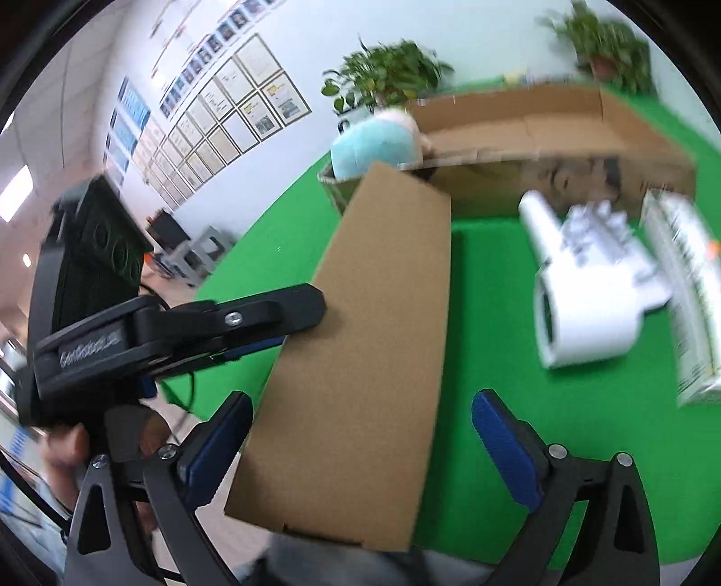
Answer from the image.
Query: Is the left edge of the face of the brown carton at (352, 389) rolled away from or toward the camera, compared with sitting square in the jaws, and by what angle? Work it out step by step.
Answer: Normal (right, down, forward): x=0.32, y=-0.50, z=-0.81
Line between the fingertips: x=1.00, y=0.00, z=0.01
Result: toward the camera by 18 degrees
